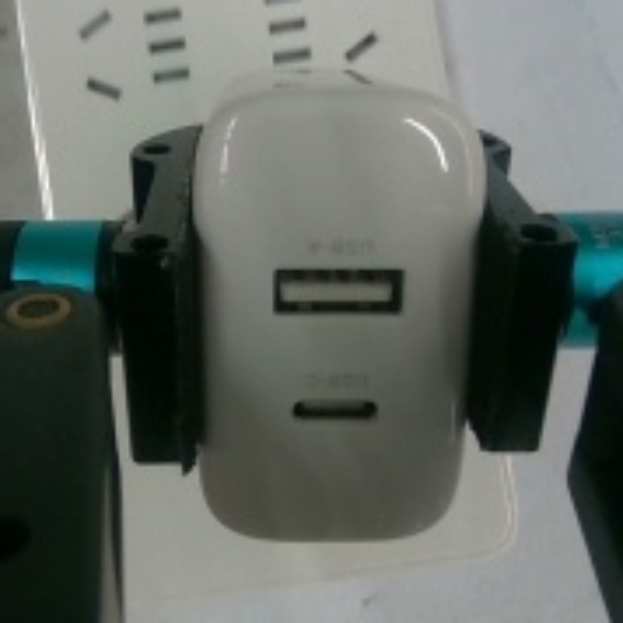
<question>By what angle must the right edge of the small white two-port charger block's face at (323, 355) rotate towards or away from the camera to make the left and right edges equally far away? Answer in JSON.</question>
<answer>{"turn": "towards", "degrees": 4}</answer>
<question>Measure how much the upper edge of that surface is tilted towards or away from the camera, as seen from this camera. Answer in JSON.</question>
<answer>{"direction": "towards", "degrees": 22}</answer>
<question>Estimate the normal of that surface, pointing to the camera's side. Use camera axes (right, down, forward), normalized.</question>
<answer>[0.05, 0.32, -0.95]</answer>
